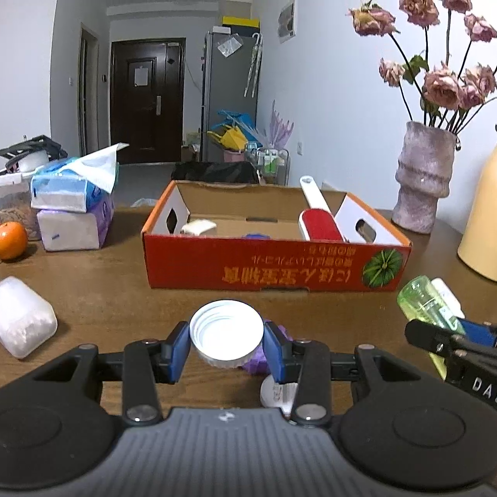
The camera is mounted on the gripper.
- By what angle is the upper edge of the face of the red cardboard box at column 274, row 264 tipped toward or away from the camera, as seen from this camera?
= toward by 34°
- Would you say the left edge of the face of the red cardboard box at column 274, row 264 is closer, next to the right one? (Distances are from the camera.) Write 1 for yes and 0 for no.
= 1
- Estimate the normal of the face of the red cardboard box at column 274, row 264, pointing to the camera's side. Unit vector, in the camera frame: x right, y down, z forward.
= [0.08, 0.50, -0.86]
